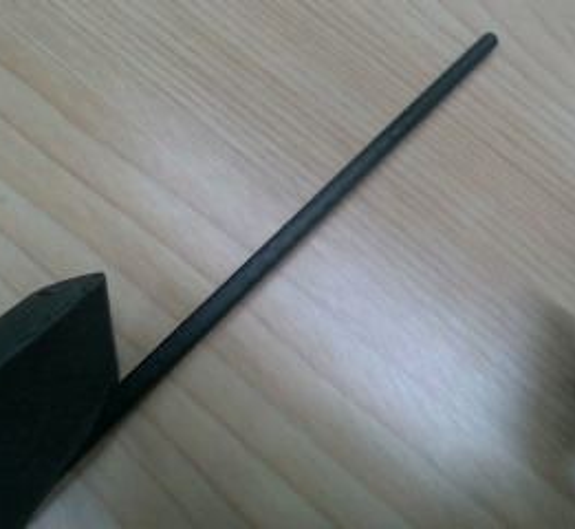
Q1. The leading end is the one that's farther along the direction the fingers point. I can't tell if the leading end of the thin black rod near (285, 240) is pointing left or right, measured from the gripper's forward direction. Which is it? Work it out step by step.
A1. Ends: right (495, 36); left (76, 442)
Axis, left to right (right, down, forward): [0.69, -0.69, 0.23]
Fingers: [0.03, -0.31, 0.95]
Result: Right

